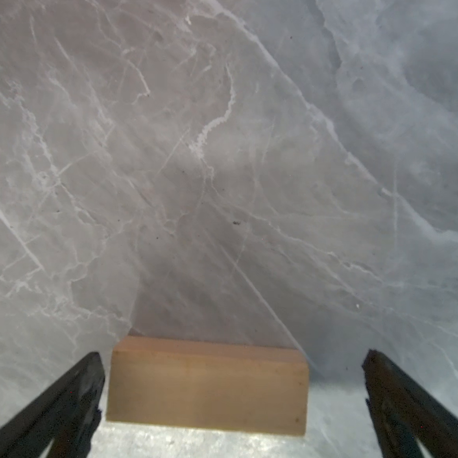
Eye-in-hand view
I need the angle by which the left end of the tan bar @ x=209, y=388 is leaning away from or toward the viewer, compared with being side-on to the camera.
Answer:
2° away from the viewer
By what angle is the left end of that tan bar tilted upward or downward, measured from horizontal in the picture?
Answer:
4° upward
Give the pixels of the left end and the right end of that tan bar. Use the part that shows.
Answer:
x=105, y=381 and x=309, y=394
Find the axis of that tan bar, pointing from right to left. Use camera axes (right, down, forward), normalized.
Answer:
x=-1.00, y=-0.07, z=0.01
